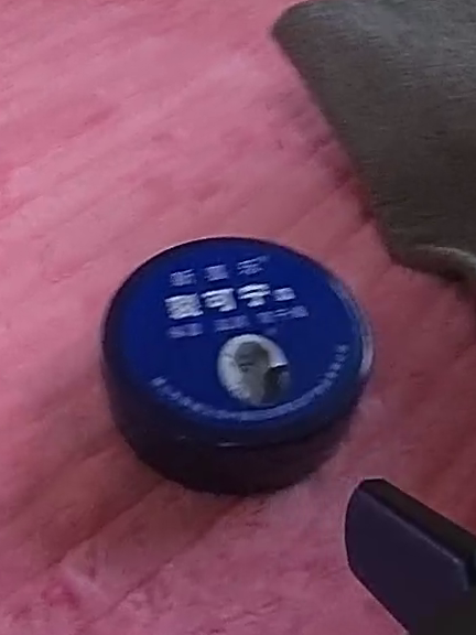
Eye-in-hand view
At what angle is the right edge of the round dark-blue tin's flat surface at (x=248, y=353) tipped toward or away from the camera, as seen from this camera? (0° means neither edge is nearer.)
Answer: Away by 7°.
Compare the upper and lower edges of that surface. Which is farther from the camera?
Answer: Upper.
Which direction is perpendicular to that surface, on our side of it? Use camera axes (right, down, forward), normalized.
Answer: x=0.08, y=-0.64, z=-0.77
